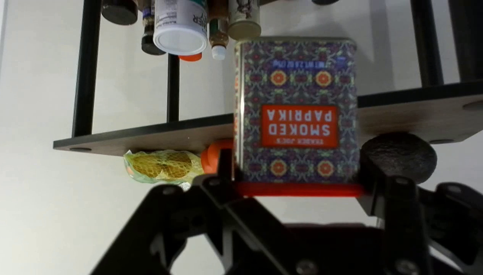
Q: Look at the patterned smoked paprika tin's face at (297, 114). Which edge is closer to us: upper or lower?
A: the lower edge
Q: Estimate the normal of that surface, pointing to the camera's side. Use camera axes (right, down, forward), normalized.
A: x=0.01, y=-0.12, z=-0.99
